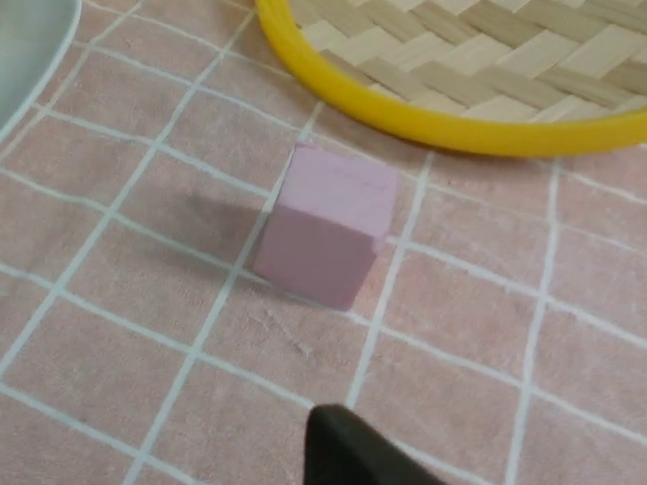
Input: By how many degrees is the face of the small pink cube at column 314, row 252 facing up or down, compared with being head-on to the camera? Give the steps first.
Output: Normal (right, down, forward): [-0.20, 0.64, -0.74]
Result: 41 deg down
